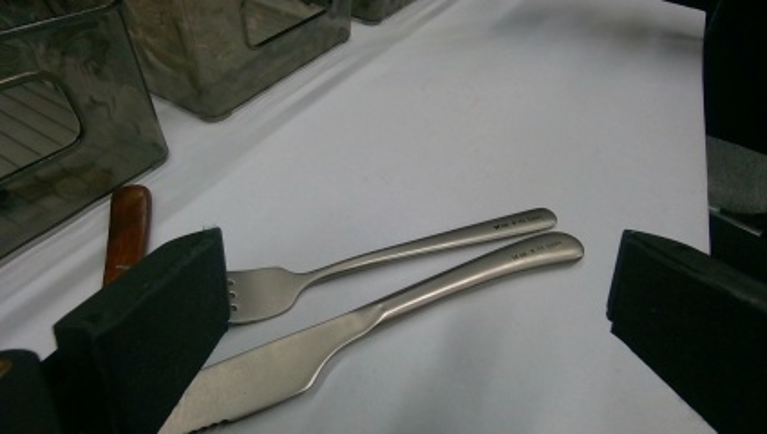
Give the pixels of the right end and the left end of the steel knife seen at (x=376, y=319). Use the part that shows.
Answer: (x=570, y=226) and (x=155, y=424)
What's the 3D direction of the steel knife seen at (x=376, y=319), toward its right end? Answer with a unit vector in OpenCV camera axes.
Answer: (0.87, -0.32, 0.37)
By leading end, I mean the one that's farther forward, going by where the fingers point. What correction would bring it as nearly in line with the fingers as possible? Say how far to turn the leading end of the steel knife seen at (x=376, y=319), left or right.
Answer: turn it left by 62°
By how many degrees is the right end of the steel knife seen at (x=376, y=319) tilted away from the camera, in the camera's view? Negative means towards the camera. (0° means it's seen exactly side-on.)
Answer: 20
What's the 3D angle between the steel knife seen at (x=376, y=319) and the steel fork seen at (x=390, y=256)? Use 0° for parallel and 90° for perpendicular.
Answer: 7°
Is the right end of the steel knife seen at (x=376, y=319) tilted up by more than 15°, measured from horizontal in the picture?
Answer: yes
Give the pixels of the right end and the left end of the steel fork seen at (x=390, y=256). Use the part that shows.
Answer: (x=553, y=210) and (x=225, y=301)
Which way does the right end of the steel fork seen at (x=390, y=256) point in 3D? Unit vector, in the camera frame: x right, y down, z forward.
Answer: (0.92, -0.22, 0.31)
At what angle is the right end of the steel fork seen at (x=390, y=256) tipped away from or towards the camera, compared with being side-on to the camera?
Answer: away by 21°
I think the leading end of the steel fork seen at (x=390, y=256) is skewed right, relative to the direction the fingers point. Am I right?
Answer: yes
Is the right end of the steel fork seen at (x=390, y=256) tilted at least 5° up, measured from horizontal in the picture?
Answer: yes
